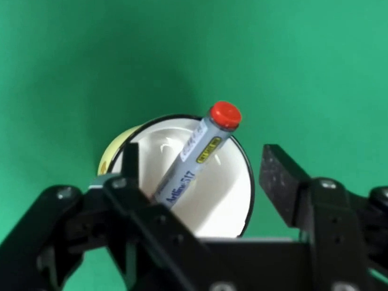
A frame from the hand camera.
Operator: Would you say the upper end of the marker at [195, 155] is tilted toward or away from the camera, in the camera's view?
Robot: Toward the camera.
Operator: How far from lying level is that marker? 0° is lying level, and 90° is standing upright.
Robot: 36°.
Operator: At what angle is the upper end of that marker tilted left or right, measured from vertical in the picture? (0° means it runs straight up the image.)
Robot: Right by 36°.
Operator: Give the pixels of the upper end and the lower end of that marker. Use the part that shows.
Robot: [232, 104] and [158, 205]
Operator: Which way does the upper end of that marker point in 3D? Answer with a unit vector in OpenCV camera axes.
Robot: [0.52, -0.72, -0.46]
